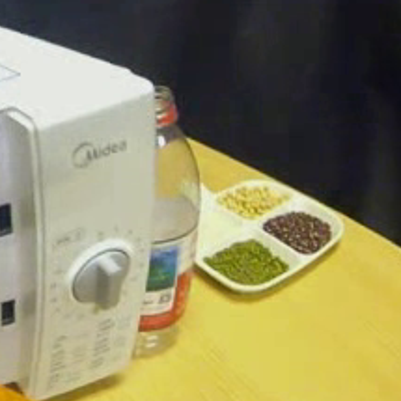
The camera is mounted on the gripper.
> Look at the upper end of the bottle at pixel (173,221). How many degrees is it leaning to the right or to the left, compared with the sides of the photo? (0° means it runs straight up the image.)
3° right
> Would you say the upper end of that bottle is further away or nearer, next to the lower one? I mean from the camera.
Nearer
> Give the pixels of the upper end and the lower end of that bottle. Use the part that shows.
(170,86) and (156,355)
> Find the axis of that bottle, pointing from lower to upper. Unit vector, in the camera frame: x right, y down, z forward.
x=0.00, y=-0.92, z=-0.39
